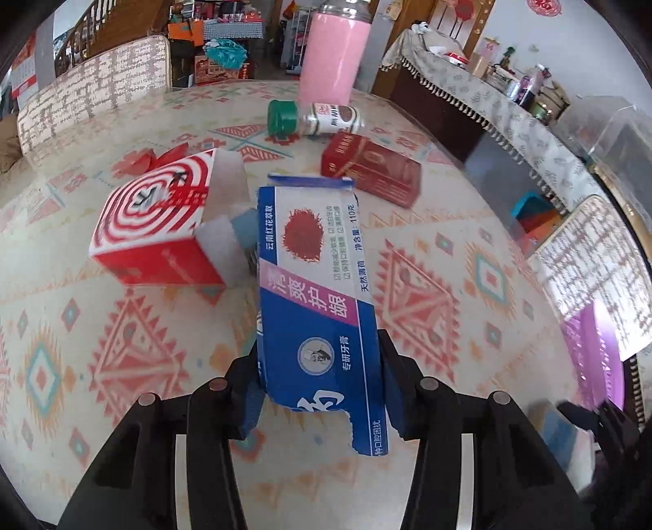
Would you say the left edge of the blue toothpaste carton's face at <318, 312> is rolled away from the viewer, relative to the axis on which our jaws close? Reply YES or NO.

NO

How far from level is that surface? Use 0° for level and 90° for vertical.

15 deg.

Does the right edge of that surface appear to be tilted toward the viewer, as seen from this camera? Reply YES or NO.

NO

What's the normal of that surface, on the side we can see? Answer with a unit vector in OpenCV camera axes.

(0.19, -0.31, -0.93)

